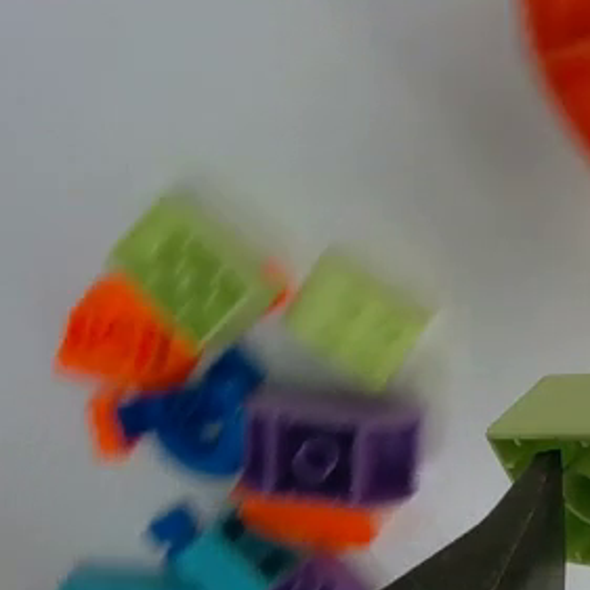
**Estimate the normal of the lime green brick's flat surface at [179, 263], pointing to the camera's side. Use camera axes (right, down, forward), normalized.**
[-0.46, -0.33, -0.83]

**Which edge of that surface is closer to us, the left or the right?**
The right edge

